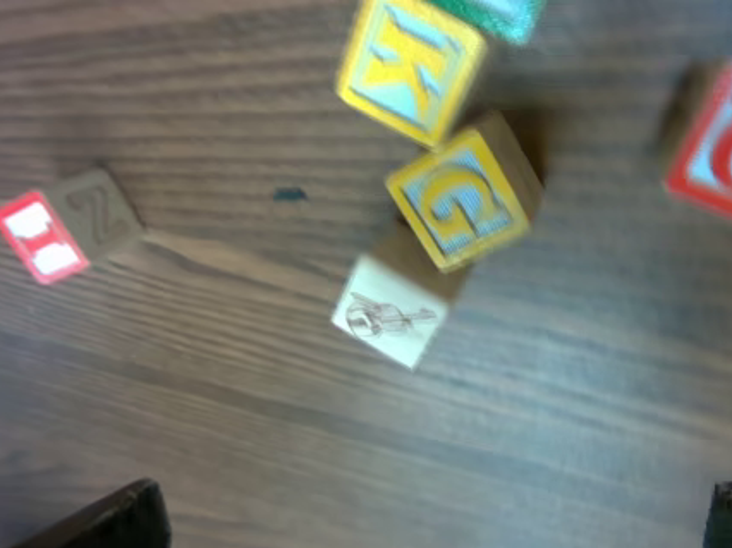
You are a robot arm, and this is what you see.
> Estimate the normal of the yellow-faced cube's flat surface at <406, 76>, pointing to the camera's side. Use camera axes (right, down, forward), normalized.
[-0.38, 0.40, -0.83]
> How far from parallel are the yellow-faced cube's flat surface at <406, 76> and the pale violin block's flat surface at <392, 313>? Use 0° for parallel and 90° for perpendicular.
1 degree
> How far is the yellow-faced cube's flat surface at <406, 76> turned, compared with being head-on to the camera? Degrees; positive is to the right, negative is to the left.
-19
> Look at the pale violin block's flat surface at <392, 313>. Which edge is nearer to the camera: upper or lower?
upper
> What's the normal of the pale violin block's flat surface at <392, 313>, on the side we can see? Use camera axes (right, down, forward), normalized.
[-0.38, 0.40, -0.84]
